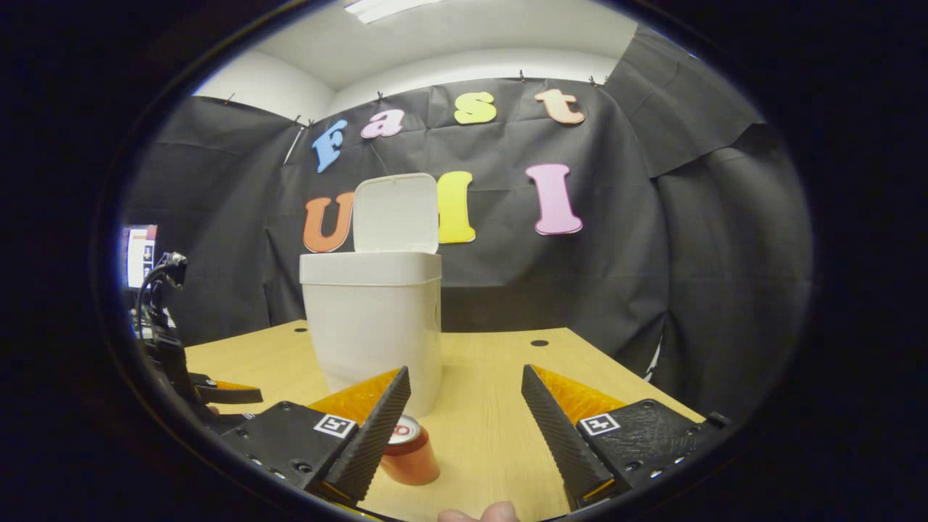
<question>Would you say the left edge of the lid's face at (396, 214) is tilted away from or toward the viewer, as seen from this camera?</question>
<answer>away from the viewer</answer>
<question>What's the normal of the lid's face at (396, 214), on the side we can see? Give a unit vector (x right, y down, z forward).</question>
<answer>x=-0.08, y=0.11, z=-0.99</answer>
